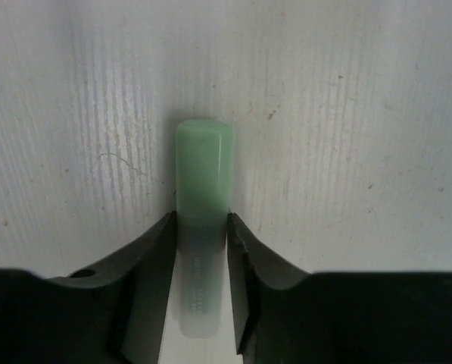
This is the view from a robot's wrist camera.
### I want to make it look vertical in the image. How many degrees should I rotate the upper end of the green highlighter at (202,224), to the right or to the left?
Turn it 2° left.

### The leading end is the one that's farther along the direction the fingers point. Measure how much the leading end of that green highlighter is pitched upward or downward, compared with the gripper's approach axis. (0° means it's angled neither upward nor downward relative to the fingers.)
61° up.

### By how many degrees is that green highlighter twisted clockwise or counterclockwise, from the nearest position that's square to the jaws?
2° CW.

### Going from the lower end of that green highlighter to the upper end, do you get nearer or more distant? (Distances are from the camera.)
Nearer.

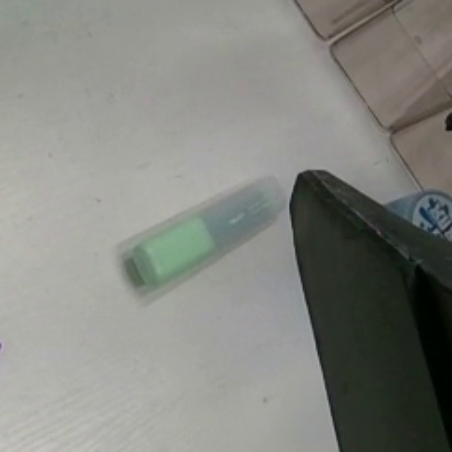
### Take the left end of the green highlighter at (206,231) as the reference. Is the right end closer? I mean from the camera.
No.

